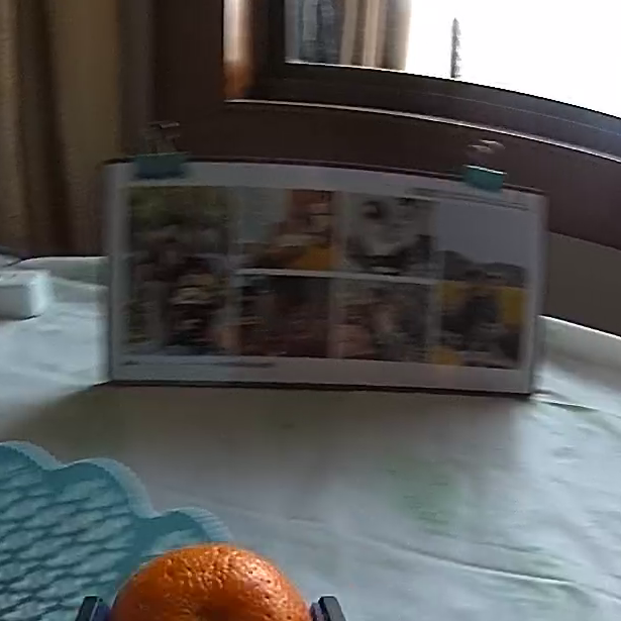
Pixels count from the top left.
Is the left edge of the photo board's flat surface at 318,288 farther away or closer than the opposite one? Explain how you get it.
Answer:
Normal (right, down, forward): (0.15, 0.04, -0.99)
Result: Closer
